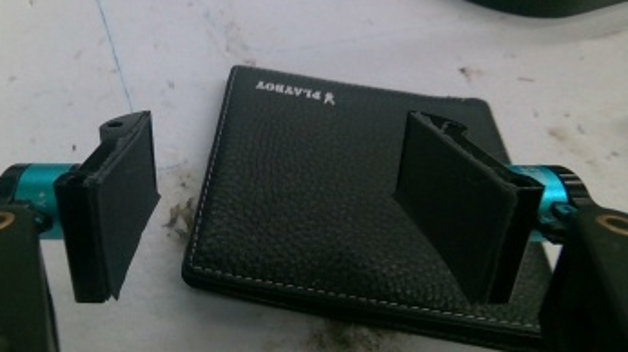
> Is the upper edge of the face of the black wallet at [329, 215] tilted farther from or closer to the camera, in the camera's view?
Farther.
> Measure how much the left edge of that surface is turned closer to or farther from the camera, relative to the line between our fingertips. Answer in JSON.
{"direction": "closer", "degrees": 5}
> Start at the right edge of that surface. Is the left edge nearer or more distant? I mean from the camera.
Nearer.
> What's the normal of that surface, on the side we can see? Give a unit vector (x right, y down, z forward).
x=0.23, y=-0.55, z=-0.80
